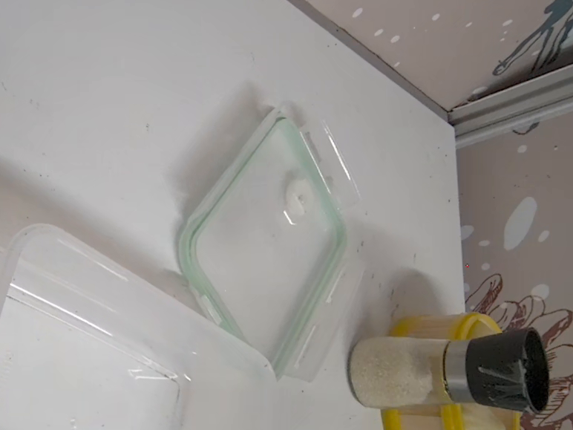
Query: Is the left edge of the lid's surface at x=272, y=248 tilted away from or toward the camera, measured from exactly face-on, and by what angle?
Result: 56 degrees toward
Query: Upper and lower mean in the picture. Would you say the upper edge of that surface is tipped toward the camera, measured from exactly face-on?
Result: No
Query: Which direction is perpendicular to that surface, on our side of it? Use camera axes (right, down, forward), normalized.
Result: [0.82, -0.23, -0.52]
